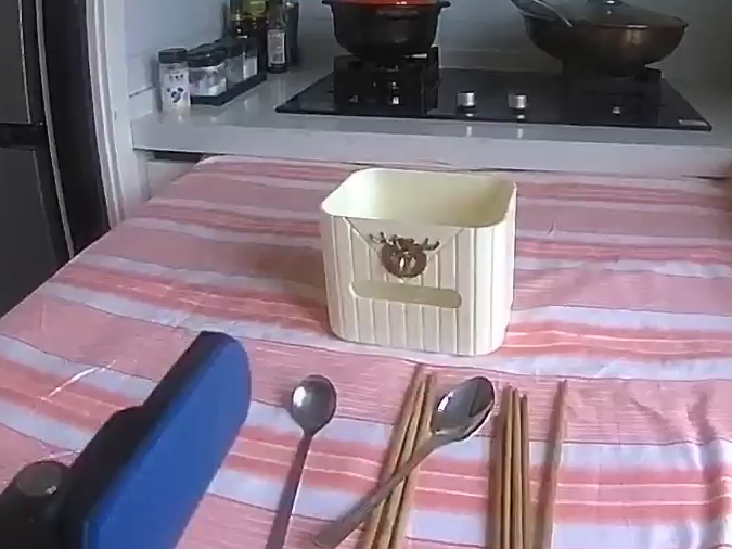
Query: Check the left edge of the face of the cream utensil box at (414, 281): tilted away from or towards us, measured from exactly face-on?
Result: Away
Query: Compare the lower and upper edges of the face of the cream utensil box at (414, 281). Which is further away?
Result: Lower
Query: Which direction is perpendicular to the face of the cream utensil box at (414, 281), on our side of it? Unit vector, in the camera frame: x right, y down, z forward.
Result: x=-0.31, y=0.46, z=-0.83
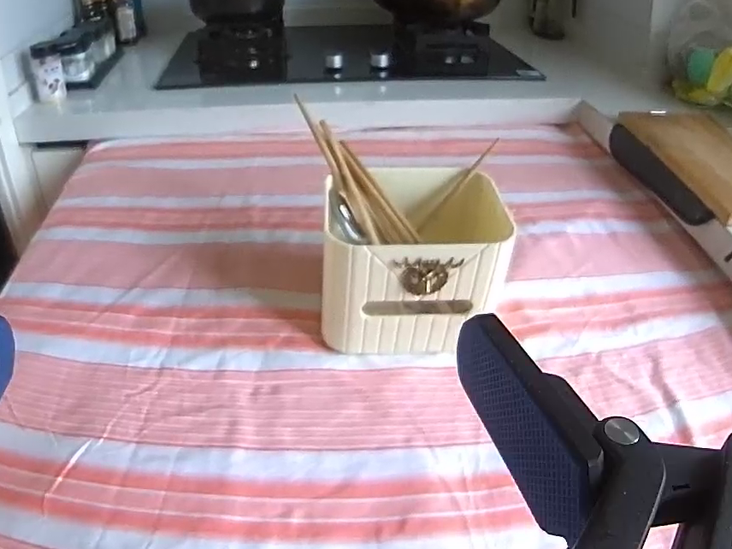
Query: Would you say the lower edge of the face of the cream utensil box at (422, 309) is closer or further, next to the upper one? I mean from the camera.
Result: Further
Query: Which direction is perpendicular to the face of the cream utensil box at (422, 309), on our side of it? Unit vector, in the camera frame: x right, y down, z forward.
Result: x=0.06, y=0.64, z=-0.77
